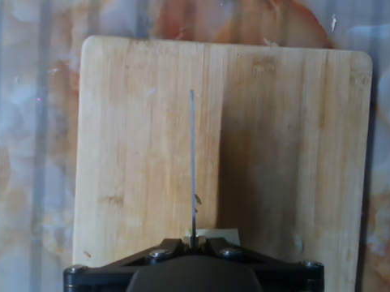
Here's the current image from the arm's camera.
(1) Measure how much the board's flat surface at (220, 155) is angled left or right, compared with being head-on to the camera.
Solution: right by 6°
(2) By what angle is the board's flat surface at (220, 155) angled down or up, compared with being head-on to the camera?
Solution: down by 5°
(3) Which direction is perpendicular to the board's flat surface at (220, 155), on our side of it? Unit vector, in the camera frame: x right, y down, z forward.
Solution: (0.03, 0.06, -1.00)
